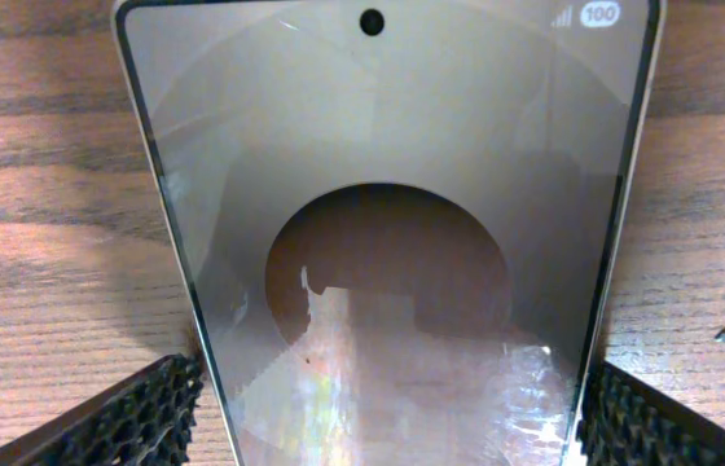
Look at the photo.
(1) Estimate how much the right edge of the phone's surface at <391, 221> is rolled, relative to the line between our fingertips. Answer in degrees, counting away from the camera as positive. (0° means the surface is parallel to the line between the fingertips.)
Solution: -2
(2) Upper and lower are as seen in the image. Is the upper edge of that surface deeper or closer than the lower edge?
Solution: closer
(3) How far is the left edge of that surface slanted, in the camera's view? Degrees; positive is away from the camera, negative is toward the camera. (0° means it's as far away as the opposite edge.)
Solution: 3
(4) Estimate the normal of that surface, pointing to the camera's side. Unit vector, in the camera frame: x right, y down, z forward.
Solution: (-0.11, 0.43, -0.90)
